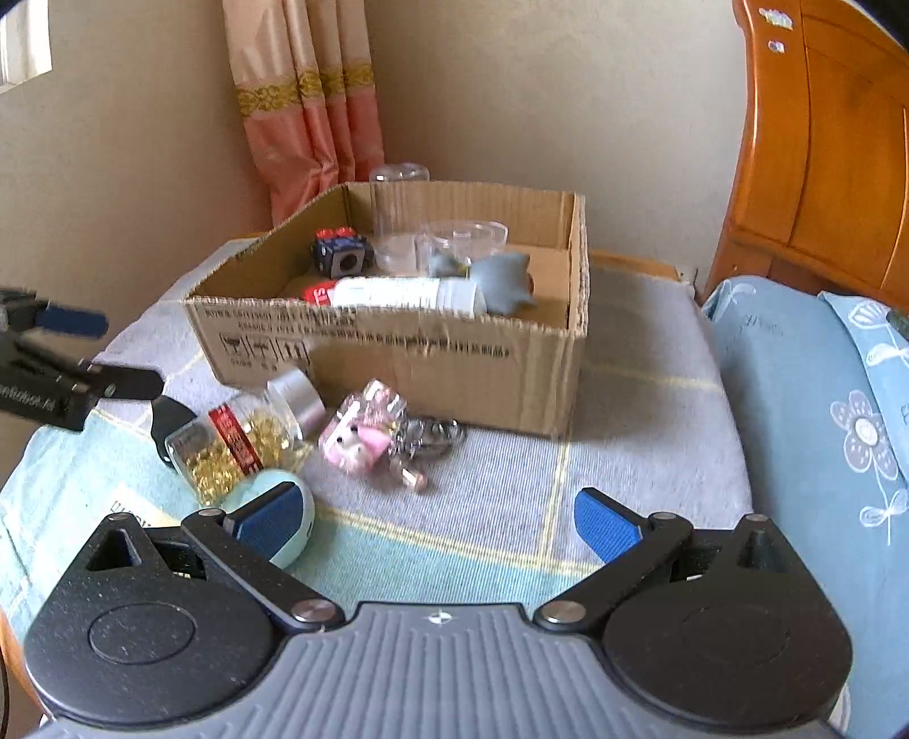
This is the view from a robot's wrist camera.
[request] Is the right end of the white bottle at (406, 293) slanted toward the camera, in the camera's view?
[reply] Yes
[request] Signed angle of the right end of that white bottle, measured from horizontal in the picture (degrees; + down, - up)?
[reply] 2
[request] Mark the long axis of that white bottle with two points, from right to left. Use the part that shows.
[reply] (485, 298) and (326, 291)
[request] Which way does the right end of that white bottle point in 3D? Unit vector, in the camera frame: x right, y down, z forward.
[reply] (0.97, 0.10, -0.20)
